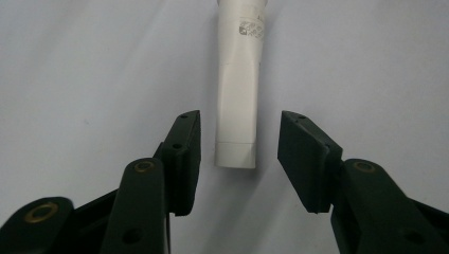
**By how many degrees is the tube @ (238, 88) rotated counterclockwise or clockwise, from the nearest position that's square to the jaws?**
CW by 1 degree

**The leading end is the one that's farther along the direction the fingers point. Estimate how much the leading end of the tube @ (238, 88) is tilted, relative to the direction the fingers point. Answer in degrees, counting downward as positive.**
-74

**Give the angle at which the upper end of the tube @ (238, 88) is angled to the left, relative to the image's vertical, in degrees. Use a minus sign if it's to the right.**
-1

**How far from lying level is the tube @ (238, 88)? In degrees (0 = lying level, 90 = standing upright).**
6 degrees

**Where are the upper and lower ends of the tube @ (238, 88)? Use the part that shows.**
(240, 0) and (236, 167)

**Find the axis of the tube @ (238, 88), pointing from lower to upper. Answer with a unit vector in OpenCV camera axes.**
[0.02, -1.00, -0.03]

